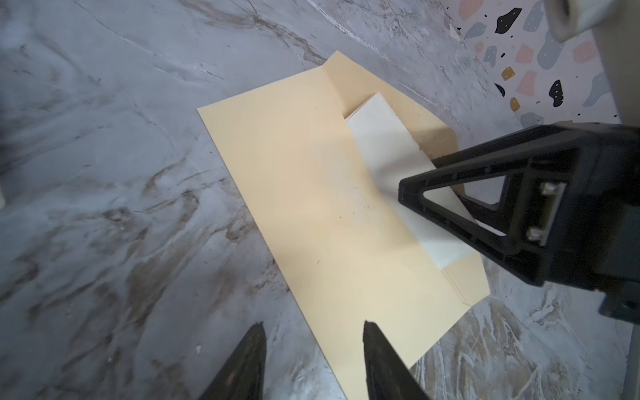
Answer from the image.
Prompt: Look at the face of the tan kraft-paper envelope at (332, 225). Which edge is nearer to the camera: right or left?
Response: Left.

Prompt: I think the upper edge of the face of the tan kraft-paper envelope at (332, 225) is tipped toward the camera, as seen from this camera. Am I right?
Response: No.

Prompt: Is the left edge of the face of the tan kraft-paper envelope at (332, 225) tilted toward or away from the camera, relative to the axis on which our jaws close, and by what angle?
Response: Toward by 20°.

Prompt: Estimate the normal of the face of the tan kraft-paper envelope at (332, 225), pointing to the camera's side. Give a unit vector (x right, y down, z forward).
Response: x=0.37, y=-0.38, z=-0.85

